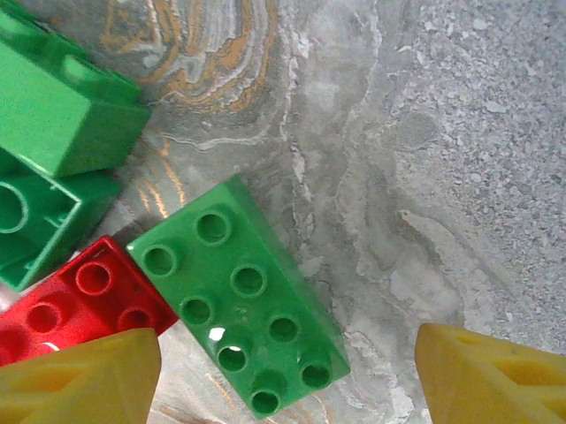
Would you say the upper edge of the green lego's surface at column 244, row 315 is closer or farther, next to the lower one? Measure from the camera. closer
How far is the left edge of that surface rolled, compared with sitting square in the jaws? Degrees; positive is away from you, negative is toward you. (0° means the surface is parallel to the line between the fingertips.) 2
